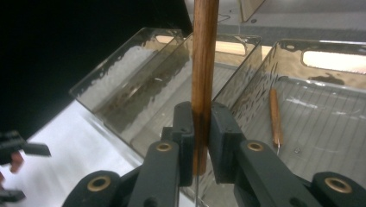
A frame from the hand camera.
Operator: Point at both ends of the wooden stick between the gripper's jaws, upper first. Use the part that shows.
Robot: 205,0 and 199,174
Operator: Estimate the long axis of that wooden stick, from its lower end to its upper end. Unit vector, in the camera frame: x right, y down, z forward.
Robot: x=0.00, y=-0.95, z=-0.30
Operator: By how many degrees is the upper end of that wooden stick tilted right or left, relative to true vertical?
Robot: 28 degrees right
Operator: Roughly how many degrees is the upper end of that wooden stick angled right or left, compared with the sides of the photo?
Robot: 2 degrees right
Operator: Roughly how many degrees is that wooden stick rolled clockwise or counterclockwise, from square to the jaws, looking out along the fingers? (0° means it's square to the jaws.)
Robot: 0 degrees
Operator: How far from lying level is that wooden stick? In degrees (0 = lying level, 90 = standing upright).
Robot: 53 degrees
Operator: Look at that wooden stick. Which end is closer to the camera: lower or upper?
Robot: The upper end
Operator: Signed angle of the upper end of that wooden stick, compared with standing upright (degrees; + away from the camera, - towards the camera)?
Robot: 28
